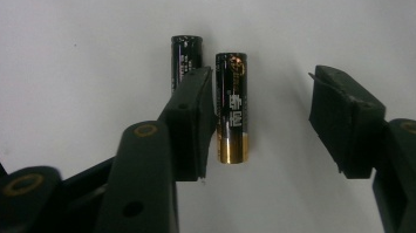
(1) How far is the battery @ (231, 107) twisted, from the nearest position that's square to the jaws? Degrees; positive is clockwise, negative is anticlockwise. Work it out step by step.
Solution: Ends: upper (230, 53); lower (233, 163)
Axis, lower to upper (right, down, forward): [-0.04, -0.99, -0.14]
Fingers: [0.13, -0.40, 0.91]
Result: -2
